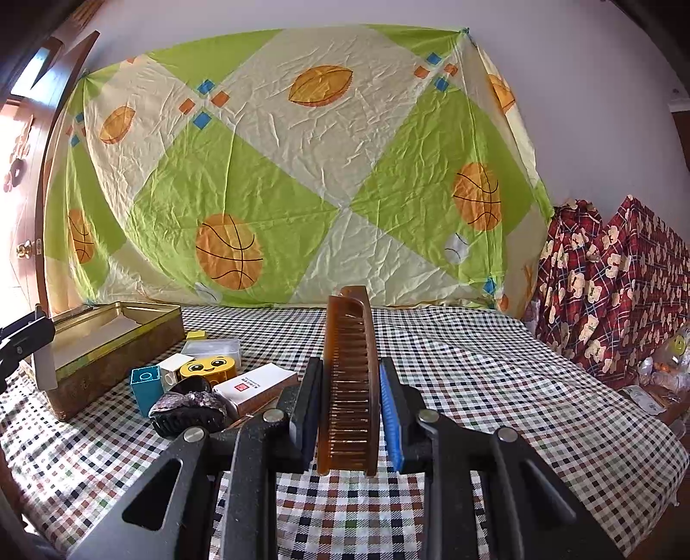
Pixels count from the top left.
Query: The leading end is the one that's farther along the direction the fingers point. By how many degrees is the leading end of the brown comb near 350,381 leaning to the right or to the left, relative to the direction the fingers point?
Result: 1° right
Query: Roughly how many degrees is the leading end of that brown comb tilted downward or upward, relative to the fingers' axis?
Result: 35° up
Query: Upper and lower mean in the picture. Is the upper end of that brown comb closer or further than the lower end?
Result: further
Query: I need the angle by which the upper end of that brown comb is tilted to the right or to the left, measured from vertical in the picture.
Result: 1° right
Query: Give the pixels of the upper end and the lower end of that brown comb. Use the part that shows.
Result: 351,286 and 349,476
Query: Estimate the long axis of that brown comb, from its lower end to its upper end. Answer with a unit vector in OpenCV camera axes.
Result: [0.02, -0.73, 0.69]
